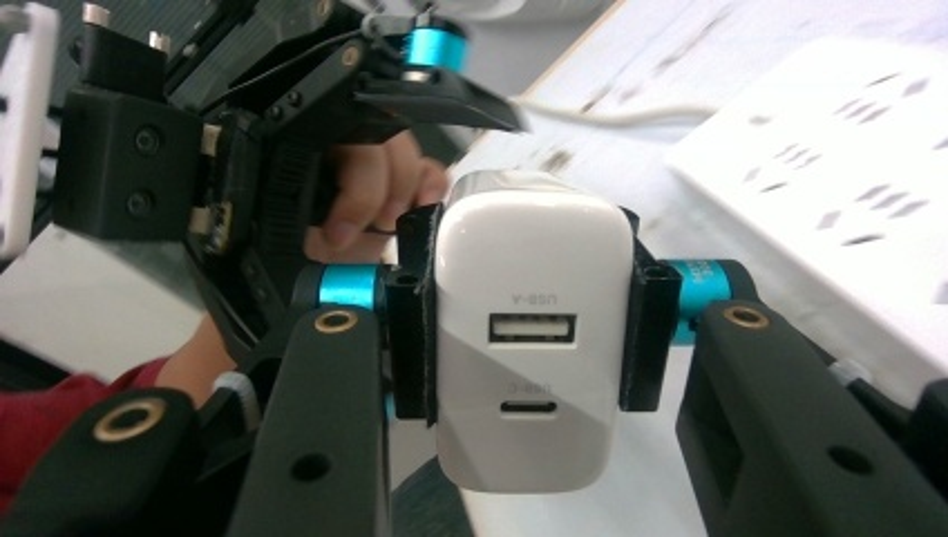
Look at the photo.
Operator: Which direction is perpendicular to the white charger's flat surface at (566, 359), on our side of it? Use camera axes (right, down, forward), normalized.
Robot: (-0.01, 0.16, -0.99)
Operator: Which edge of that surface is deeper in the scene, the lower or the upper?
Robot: lower
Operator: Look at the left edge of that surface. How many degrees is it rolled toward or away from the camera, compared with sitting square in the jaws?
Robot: 1 deg away
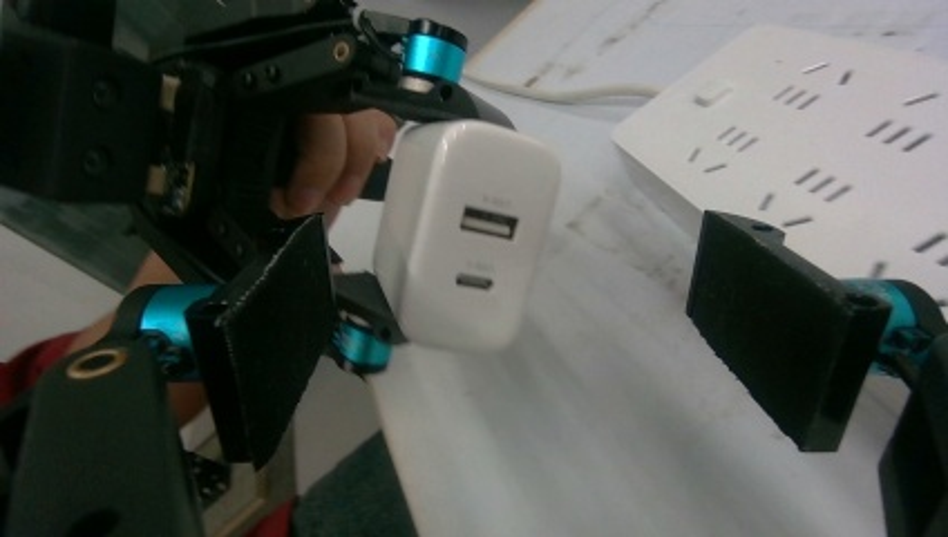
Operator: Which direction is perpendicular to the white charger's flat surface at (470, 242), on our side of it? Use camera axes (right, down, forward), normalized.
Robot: (0.14, 0.26, -0.95)
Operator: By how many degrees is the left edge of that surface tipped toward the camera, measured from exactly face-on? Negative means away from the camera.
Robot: 8
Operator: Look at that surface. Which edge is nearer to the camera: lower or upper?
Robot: upper
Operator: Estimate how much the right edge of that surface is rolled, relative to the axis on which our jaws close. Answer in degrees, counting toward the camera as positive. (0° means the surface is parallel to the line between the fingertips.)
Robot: -8
